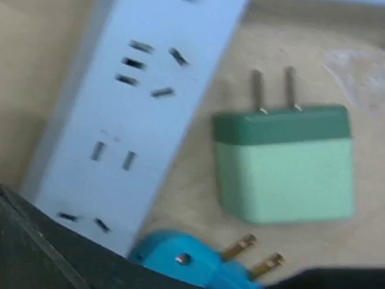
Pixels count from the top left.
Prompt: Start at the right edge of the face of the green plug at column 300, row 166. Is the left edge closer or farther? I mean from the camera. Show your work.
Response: Normal (right, down, forward): (0.36, 0.11, -0.93)
Result: closer

